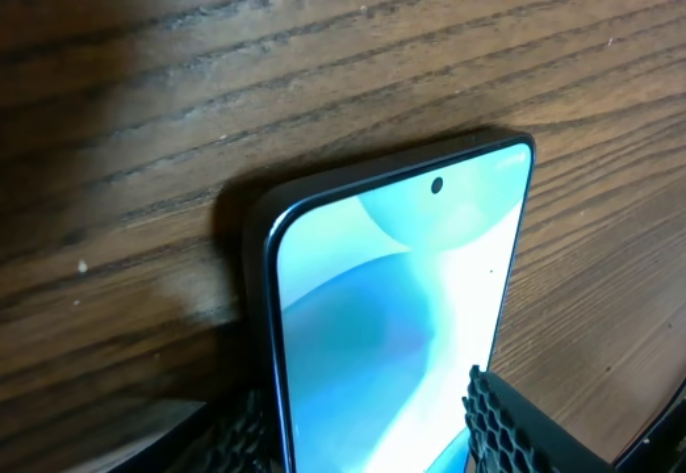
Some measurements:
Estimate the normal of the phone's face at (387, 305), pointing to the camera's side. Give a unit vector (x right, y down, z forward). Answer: (0.54, 0.38, -0.75)
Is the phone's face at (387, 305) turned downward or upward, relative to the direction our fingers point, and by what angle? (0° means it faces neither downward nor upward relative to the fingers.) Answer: 2 degrees down
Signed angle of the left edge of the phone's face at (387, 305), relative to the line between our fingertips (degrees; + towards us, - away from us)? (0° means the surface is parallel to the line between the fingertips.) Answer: 37
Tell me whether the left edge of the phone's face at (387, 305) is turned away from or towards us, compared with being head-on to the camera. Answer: Towards
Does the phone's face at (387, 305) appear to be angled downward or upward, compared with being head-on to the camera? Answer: Down
